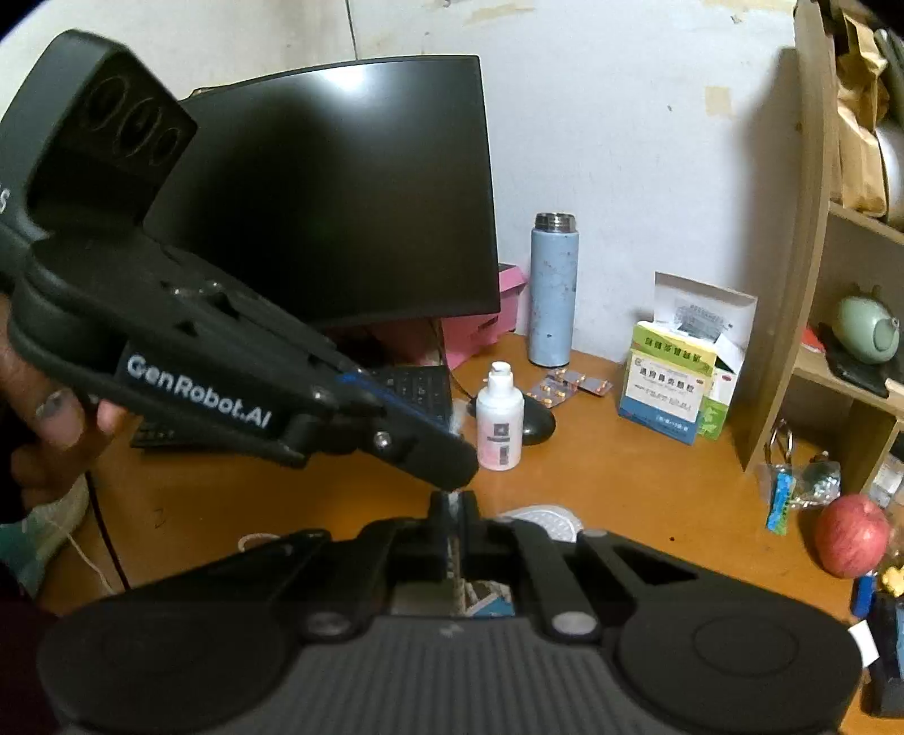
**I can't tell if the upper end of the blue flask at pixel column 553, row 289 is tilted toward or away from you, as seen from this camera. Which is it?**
Toward.

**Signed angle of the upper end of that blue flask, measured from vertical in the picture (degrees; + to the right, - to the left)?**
3

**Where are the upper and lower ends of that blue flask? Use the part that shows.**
column 555, row 212 and column 548, row 367

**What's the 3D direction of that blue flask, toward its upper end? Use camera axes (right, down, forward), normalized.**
(-0.04, -0.89, -0.46)

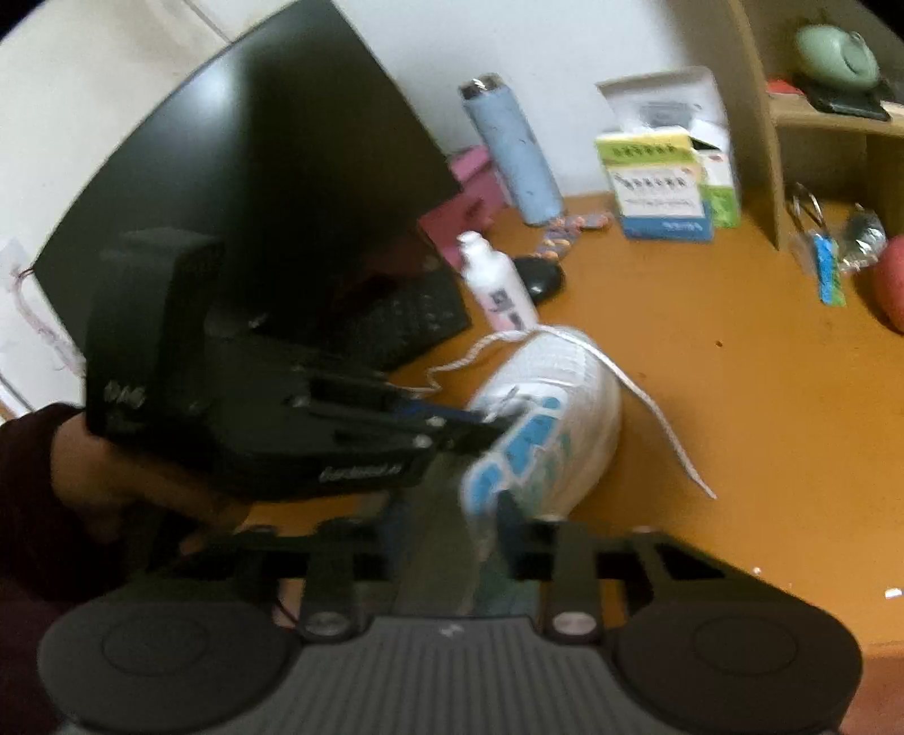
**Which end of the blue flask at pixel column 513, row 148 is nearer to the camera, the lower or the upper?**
Upper.

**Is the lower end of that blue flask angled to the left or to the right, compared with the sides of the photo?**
Right.

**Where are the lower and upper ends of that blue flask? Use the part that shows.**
column 548, row 221 and column 475, row 78

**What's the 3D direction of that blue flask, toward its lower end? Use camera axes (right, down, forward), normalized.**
(0.47, 0.67, 0.57)

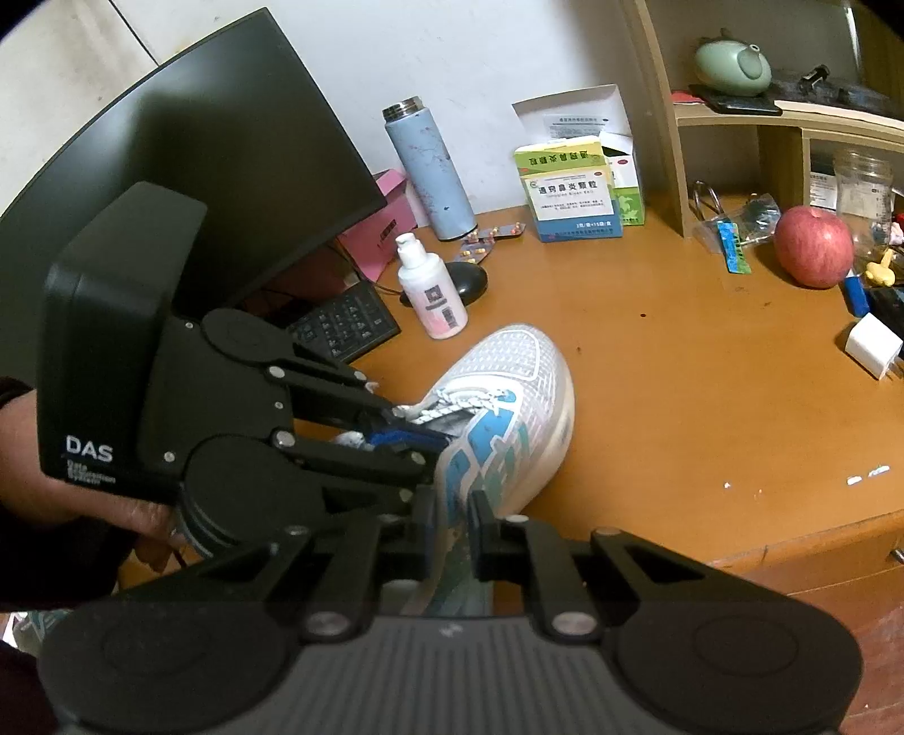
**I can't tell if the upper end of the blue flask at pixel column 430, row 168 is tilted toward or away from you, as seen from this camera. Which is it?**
Toward.

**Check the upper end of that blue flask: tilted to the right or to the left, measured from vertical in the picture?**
Left.

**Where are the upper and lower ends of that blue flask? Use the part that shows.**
column 399, row 102 and column 460, row 236

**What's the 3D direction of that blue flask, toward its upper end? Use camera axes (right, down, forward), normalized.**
(-0.36, -0.71, -0.61)

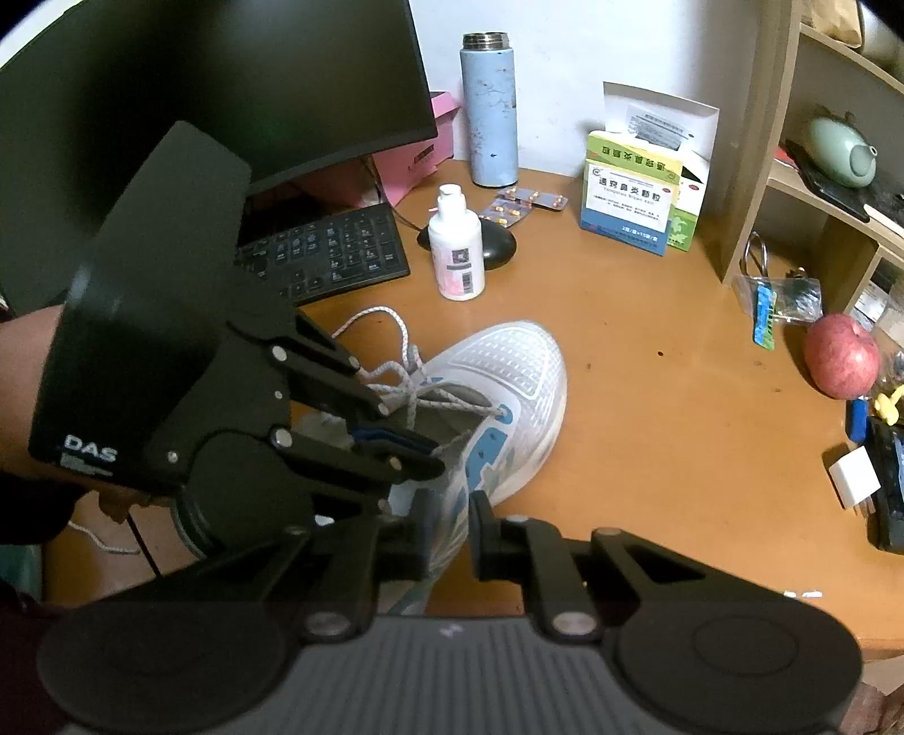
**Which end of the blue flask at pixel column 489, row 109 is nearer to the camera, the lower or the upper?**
Upper.

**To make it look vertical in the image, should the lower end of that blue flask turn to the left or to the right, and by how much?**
Turn it 4 degrees left.

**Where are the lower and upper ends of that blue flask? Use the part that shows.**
column 494, row 188 and column 484, row 32

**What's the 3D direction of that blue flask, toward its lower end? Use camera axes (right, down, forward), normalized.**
(0.09, 0.63, 0.77)

